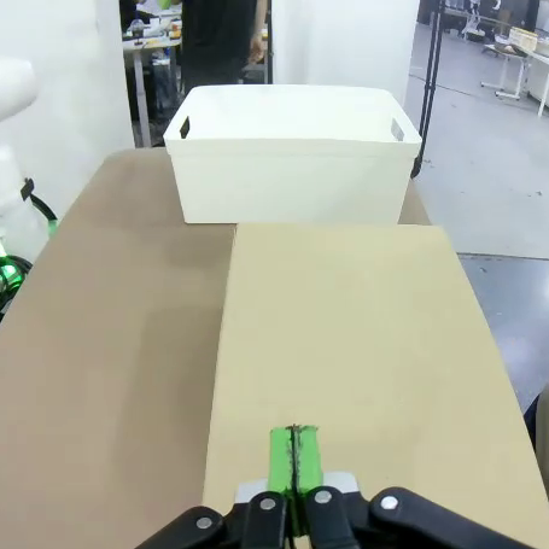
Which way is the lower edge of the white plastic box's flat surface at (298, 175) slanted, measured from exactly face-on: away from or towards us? away from us
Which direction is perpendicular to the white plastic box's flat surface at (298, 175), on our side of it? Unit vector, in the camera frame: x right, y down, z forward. x=-0.01, y=0.72, z=-0.70
